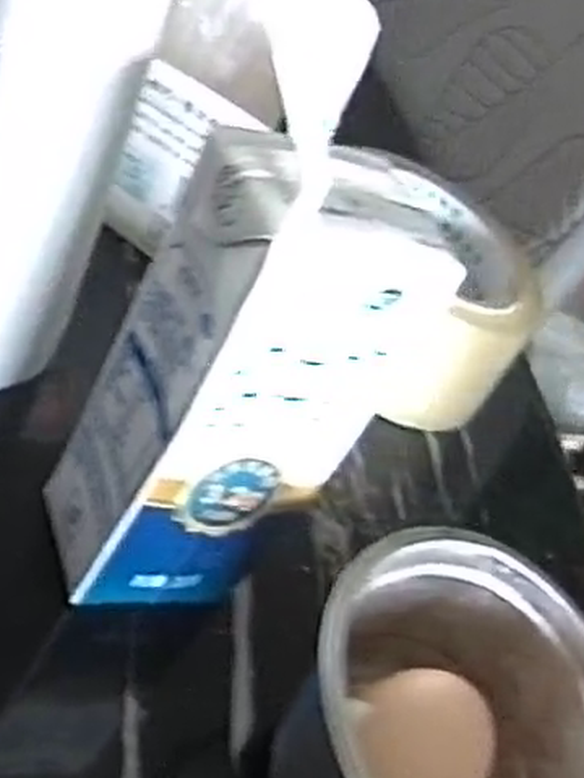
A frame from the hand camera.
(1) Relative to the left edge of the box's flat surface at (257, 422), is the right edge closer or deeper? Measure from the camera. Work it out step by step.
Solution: Normal (right, down, forward): [0.34, 0.73, -0.60]
Result: Deeper
